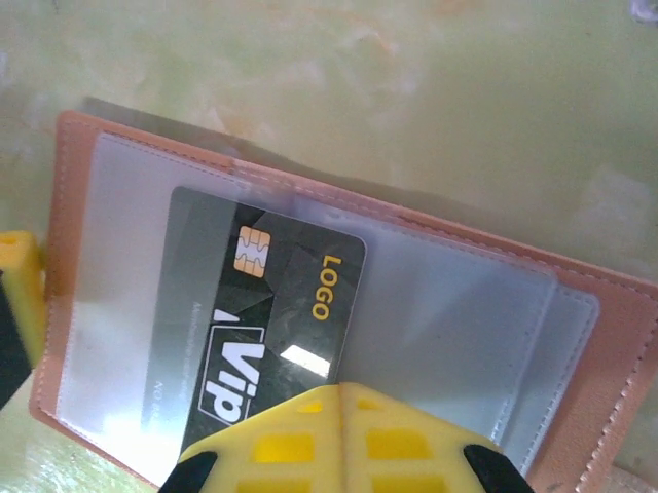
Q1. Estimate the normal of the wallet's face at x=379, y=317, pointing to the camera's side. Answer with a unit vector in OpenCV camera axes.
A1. x=-0.28, y=0.13, z=-0.95

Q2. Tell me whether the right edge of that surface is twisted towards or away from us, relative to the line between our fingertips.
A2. Towards.

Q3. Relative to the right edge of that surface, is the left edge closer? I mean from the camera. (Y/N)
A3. N

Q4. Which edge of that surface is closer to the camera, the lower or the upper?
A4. Upper.

